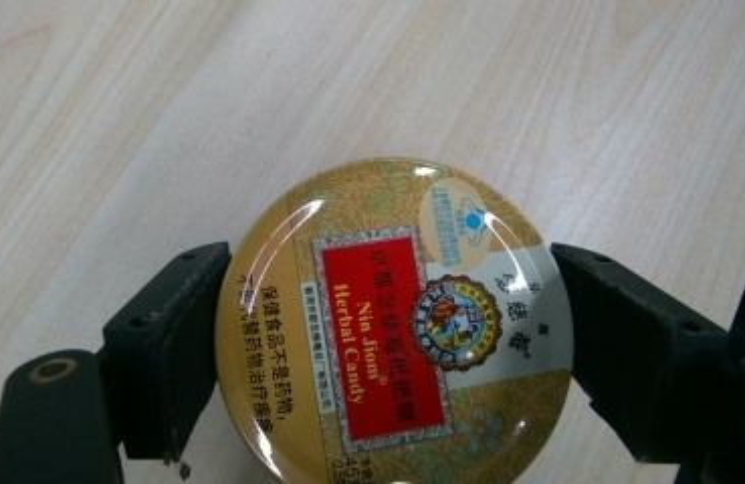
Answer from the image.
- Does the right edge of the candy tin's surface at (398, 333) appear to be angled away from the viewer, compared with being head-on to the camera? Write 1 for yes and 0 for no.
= 1
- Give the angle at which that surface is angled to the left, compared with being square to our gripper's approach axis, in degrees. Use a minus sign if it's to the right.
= -5
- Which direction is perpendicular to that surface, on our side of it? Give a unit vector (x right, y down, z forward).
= (0.13, -0.13, -0.98)
